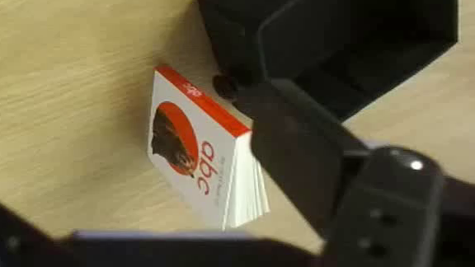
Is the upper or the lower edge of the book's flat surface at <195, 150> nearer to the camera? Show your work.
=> Normal (right, down, forward): [-0.79, 0.23, -0.56]
Result: upper
